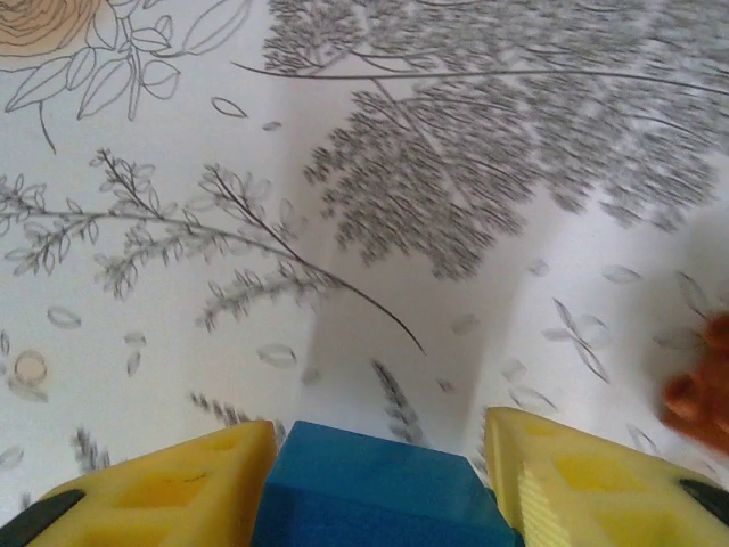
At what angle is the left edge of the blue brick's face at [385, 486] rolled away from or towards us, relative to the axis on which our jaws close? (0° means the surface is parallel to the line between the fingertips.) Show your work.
Normal (right, down, forward): x=0.18, y=-0.98, z=0.02
Line between the fingertips: x=1.00, y=-0.02, z=-0.02
Result: 11° towards.
